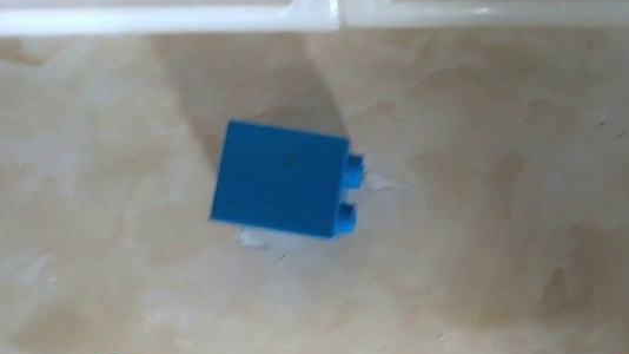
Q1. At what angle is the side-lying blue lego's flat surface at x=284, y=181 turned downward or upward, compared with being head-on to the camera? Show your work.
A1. Normal (right, down, forward): [-0.12, -0.15, -0.98]
Result: 8 deg up.

